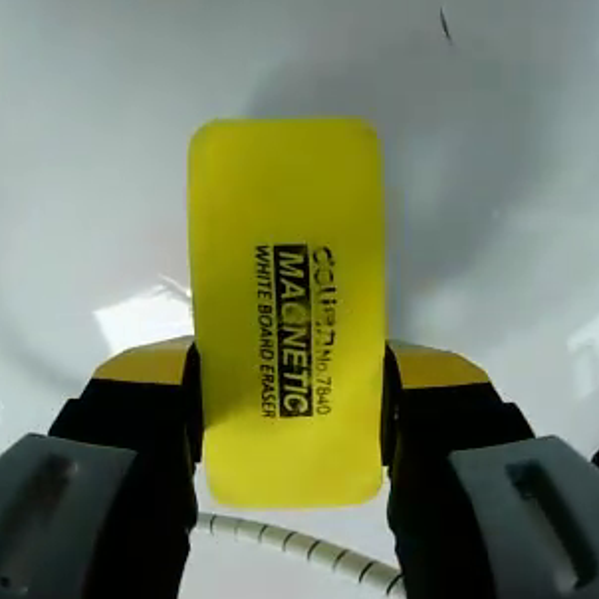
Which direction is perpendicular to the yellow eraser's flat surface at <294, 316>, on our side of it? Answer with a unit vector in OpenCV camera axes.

[0.03, 0.15, -0.99]

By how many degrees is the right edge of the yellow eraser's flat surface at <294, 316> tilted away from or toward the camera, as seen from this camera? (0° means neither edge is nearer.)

1° away from the camera

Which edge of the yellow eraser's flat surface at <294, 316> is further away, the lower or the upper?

the lower edge

